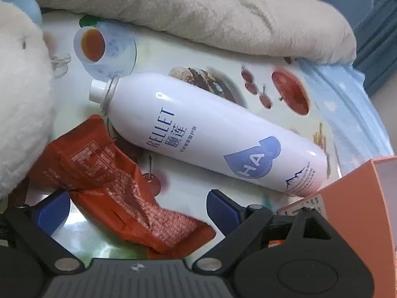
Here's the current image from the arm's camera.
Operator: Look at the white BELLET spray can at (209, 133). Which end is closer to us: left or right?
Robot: Left.
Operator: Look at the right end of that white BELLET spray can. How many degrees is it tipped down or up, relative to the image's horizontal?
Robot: Down by 22°.
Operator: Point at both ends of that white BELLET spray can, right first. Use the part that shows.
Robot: (324, 182) and (89, 88)
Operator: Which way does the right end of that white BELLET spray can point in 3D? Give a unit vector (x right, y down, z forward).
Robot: (0.88, 0.32, 0.36)
